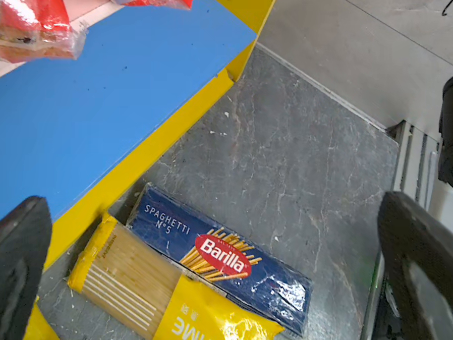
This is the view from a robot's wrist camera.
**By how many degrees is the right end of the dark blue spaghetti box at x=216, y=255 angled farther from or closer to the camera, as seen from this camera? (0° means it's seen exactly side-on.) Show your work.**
Ends: right x=308, y=311; left x=135, y=206
Axis, left to right (right, down, forward): x=0.90, y=0.44, z=0.06
Result: 7 deg farther.

